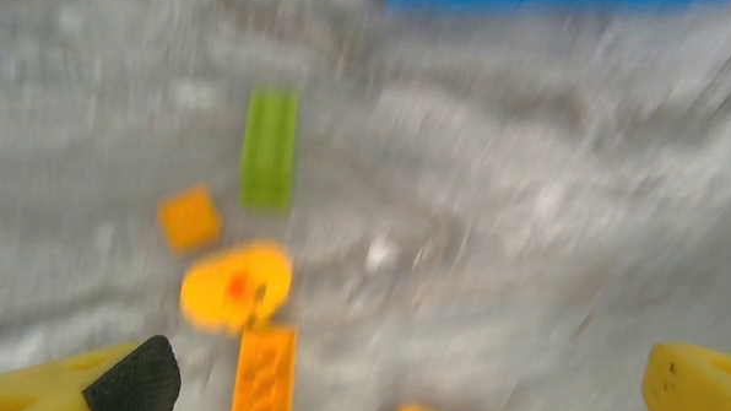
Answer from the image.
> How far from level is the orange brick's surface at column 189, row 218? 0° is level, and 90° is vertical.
3 deg
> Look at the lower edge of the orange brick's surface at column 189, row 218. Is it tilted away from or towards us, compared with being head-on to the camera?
Towards us
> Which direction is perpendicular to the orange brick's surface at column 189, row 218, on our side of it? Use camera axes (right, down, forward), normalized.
(0.09, -0.26, -0.96)
